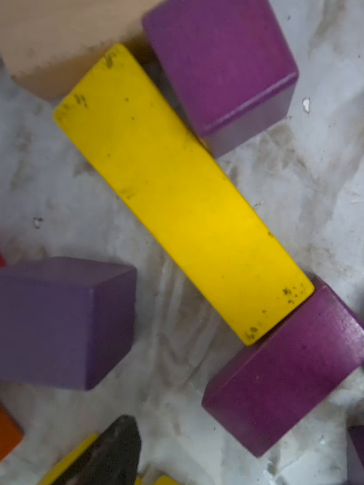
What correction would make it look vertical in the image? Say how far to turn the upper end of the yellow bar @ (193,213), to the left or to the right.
Turn it right by 38 deg
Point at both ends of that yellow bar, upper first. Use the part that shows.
(83,71) and (279,323)
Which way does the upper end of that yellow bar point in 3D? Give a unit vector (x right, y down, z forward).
x=-0.63, y=-0.77, z=0.07
